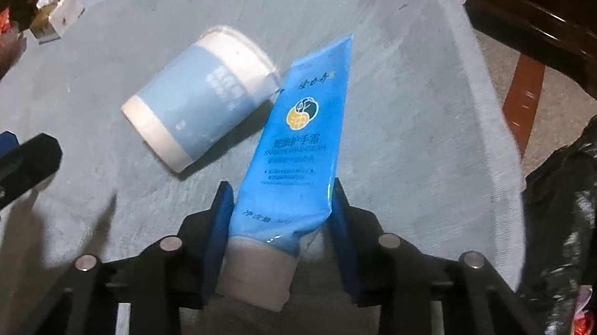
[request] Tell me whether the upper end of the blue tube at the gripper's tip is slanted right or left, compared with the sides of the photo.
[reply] Right
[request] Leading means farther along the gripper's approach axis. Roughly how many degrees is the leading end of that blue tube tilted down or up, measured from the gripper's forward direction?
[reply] 39 deg up
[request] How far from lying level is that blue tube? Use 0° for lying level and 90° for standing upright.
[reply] 1 deg
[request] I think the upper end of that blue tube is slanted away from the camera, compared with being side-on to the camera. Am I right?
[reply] Yes
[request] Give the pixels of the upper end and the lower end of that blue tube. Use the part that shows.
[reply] (332, 29) and (246, 302)
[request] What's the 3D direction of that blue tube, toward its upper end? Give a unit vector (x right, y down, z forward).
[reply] [0.26, -0.87, 0.43]
